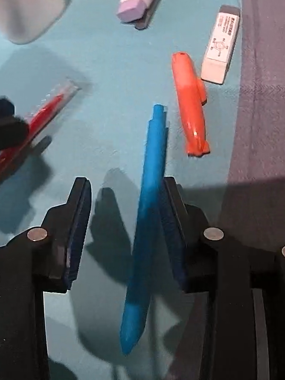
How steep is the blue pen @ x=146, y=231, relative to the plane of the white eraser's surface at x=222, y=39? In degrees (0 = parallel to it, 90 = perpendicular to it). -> 1 degree
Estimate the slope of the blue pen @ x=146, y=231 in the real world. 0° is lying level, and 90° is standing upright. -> 0 degrees
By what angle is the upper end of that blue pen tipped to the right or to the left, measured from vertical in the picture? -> 7 degrees right
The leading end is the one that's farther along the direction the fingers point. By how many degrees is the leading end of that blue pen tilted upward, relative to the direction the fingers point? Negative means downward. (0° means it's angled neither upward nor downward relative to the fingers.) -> 51
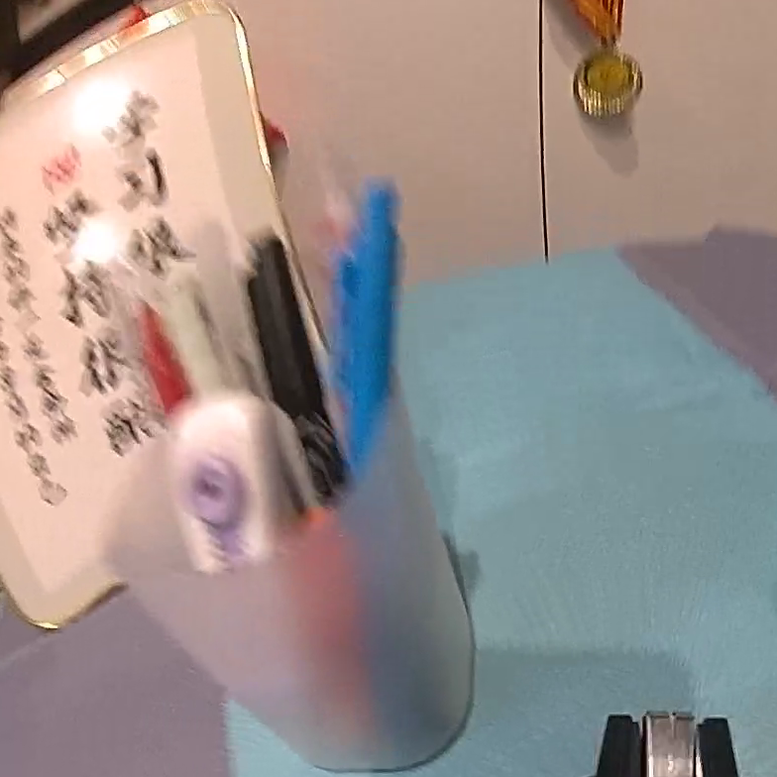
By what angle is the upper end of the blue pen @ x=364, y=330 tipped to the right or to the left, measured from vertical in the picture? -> 3 degrees right
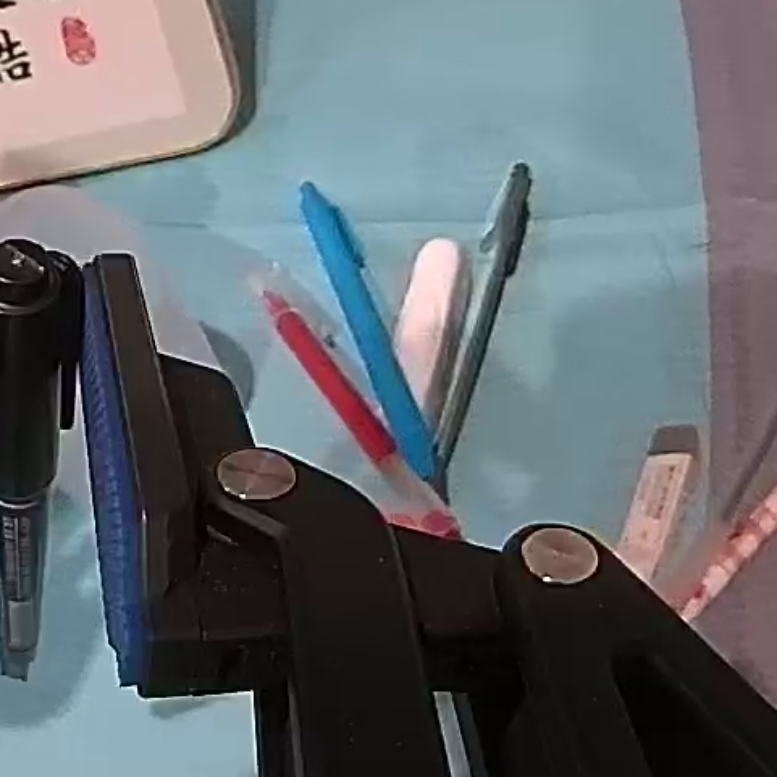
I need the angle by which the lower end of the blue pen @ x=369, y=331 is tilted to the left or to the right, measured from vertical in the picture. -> 22 degrees right
